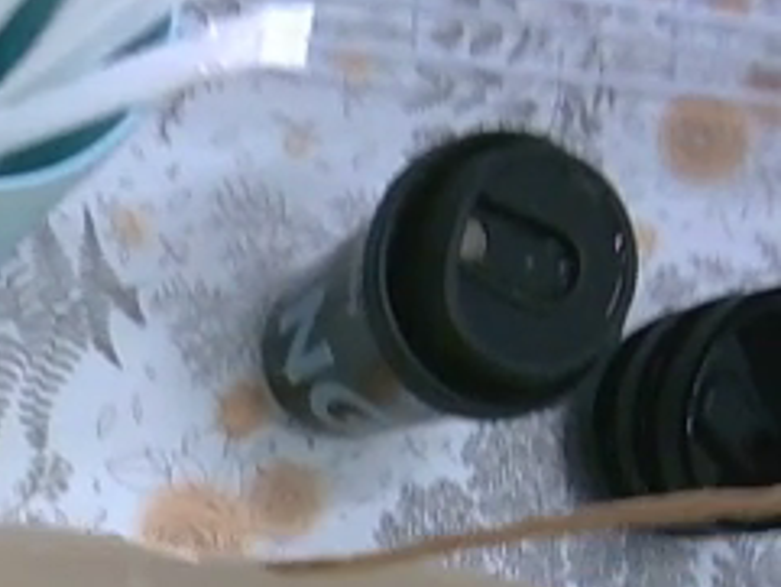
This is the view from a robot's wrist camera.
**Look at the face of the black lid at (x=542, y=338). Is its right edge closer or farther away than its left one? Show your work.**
Normal (right, down, forward): [0.57, -0.27, -0.78]
Result: farther away

